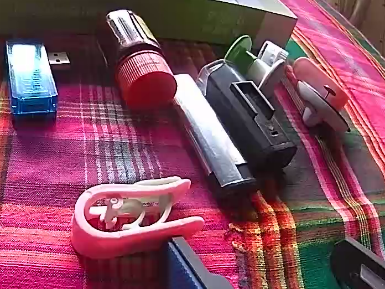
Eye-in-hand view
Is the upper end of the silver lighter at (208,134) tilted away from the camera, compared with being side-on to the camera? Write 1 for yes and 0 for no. 1
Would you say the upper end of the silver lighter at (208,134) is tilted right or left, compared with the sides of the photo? Left
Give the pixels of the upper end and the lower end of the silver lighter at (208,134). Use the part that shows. (176,75) and (237,194)
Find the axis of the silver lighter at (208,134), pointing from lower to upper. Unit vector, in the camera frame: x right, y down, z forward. [-0.36, -0.74, 0.57]
